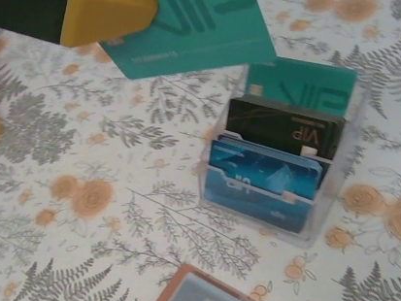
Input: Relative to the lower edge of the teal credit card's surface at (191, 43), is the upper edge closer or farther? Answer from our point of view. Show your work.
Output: Normal (right, down, forward): x=-0.25, y=0.82, z=-0.51
Result: closer
